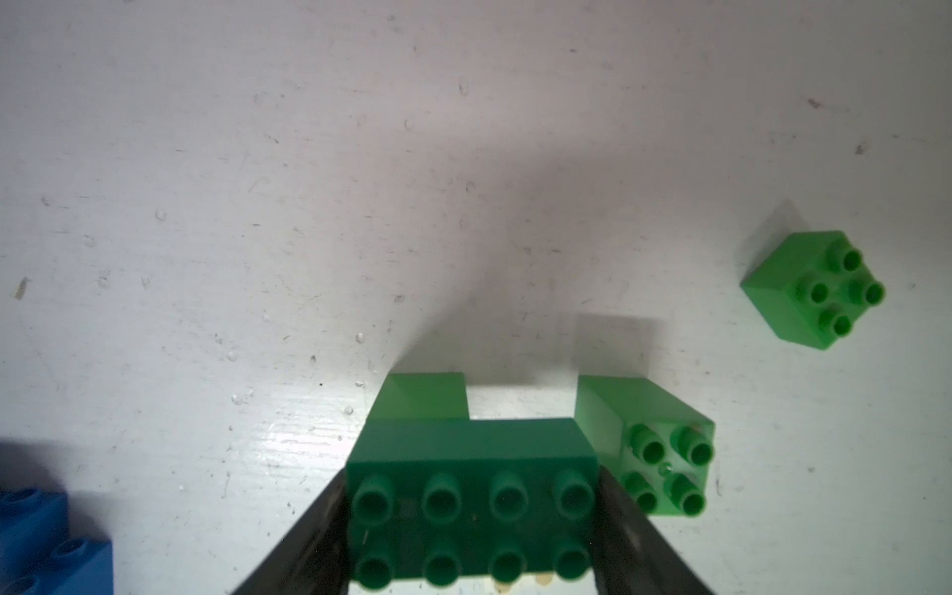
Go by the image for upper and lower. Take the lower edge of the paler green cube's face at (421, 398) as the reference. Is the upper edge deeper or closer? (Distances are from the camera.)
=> deeper
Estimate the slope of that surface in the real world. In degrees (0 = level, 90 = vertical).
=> 89°
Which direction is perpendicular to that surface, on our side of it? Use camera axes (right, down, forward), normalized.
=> (0.04, -0.99, -0.12)
